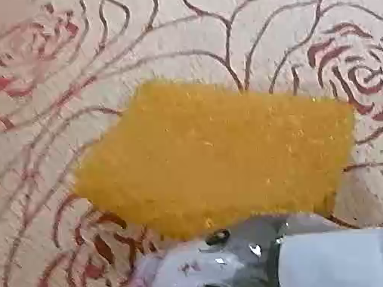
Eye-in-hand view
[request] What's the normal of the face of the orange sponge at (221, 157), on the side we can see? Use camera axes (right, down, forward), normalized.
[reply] x=-0.20, y=-0.65, z=-0.73
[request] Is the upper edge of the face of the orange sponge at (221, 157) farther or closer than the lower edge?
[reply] farther
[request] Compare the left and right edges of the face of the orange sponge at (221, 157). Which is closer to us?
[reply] the right edge
